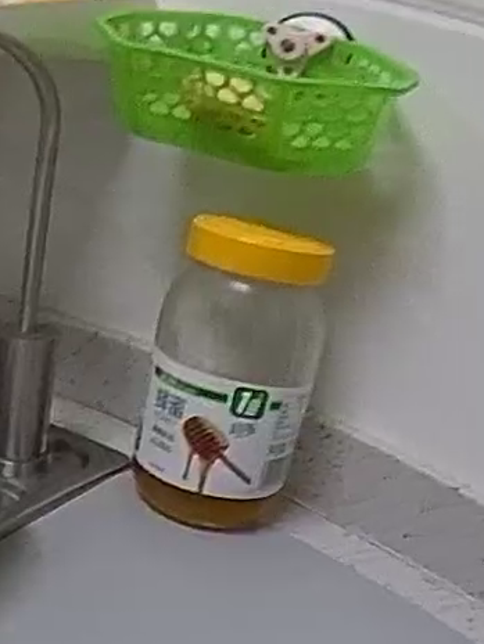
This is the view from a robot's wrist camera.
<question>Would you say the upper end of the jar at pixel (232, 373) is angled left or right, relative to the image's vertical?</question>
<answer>right</answer>
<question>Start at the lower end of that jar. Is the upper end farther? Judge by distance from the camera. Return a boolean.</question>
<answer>false</answer>
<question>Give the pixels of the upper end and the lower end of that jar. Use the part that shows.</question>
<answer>(261, 222) and (203, 527)</answer>
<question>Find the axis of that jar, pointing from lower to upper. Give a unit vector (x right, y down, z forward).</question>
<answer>[0.18, -0.97, -0.16]</answer>
